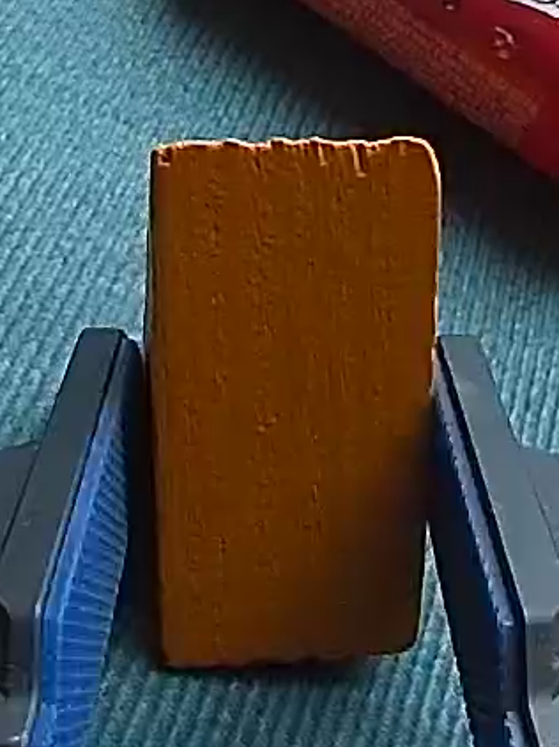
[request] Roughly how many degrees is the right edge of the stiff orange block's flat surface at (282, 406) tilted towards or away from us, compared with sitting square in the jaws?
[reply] Away by 5°.
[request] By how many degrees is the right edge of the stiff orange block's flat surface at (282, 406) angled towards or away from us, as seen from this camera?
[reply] Away by 7°.
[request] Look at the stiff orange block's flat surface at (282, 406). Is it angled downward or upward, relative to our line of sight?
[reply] Down.
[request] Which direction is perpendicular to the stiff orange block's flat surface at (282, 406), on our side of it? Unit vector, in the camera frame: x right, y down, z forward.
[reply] (0.11, 0.30, -0.95)
